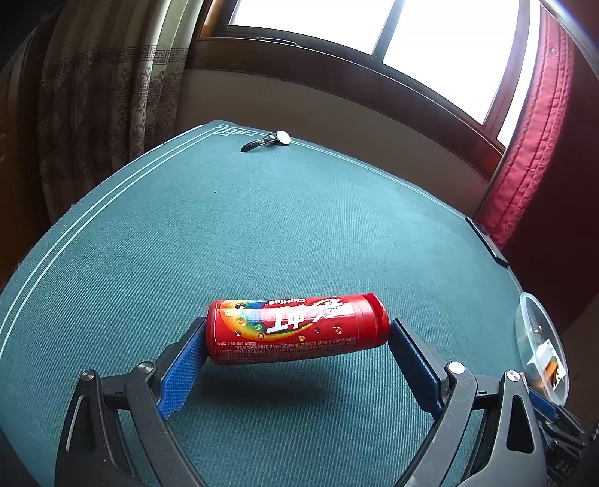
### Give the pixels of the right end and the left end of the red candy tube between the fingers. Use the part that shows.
x=388, y=319 and x=206, y=332

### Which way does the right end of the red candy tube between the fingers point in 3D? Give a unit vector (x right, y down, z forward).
(0.98, 0.00, 0.20)

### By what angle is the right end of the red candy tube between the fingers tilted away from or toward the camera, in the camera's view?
12° away

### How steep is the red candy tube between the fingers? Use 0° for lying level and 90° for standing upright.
9°

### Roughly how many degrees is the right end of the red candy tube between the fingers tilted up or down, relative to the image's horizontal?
4° up

